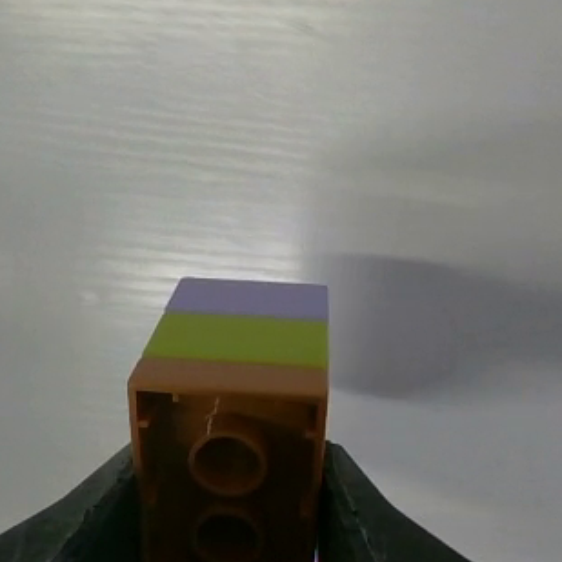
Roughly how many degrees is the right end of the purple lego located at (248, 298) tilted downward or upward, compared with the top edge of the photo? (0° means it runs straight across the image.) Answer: 4 degrees down
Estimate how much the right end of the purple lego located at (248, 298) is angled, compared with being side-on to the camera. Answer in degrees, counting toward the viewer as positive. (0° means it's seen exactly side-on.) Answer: 10
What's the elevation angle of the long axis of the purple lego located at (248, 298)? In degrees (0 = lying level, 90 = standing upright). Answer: 7 degrees
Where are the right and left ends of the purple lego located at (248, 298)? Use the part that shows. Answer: (329, 305) and (167, 292)
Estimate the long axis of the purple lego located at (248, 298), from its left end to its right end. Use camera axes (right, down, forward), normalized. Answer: [0.99, 0.07, -0.13]
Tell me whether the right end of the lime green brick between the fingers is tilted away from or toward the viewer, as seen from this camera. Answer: toward
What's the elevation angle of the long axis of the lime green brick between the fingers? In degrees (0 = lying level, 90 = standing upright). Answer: 8 degrees
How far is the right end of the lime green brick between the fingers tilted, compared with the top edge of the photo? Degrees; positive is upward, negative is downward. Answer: -3
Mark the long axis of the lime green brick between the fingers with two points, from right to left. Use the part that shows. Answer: (328, 344) and (145, 333)
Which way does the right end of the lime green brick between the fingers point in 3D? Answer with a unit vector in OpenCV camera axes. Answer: [0.99, 0.05, -0.11]
